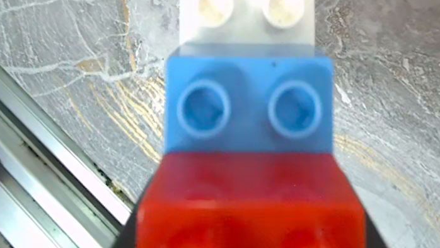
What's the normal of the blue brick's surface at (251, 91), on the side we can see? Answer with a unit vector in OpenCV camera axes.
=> (-0.01, 0.31, -0.95)
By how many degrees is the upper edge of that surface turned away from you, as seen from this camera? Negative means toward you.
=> -14
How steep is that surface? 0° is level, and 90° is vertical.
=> 17°.
